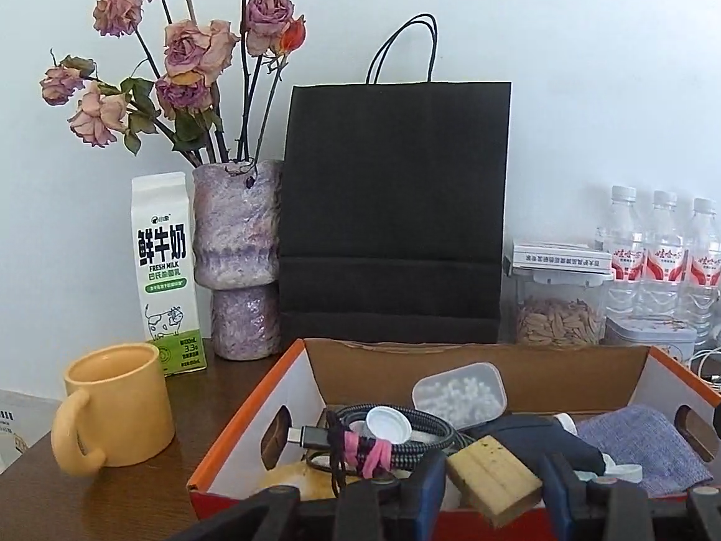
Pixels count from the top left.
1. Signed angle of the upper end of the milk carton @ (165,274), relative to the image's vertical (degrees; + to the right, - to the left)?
-6
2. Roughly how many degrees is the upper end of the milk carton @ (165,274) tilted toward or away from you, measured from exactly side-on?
toward by 7 deg
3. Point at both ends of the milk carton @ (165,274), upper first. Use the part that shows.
(158,174) and (181,373)
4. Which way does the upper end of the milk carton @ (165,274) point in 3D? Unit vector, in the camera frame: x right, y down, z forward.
x=-0.05, y=-0.99, z=-0.15
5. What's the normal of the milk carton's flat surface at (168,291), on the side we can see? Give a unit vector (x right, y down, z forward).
x=0.44, y=0.13, z=-0.89
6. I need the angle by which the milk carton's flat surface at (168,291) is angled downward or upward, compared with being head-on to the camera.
down by 9 deg
